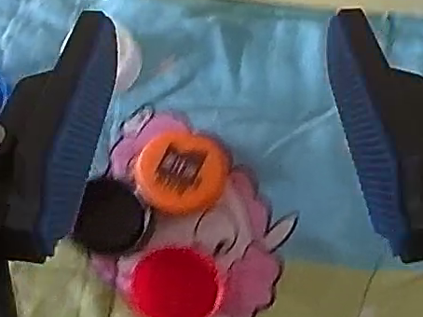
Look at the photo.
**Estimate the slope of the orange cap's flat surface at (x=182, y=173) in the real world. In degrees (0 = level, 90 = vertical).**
1°

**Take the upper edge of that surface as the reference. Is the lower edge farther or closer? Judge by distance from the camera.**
closer

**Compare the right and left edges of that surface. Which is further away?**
left

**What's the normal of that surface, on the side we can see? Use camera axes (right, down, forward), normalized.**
x=-0.10, y=-0.22, z=-0.97

